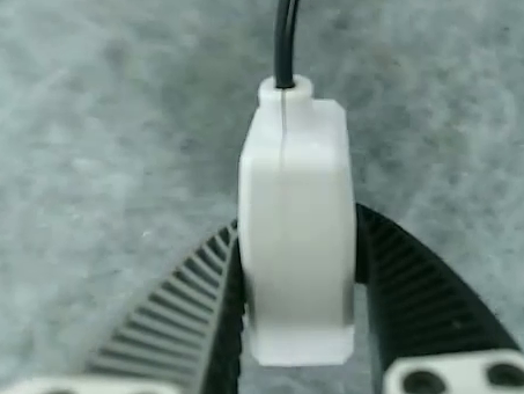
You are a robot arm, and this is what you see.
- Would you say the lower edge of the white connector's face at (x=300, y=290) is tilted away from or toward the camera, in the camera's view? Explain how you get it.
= Normal (right, down, forward): x=-0.11, y=0.38, z=-0.92
Result: Away
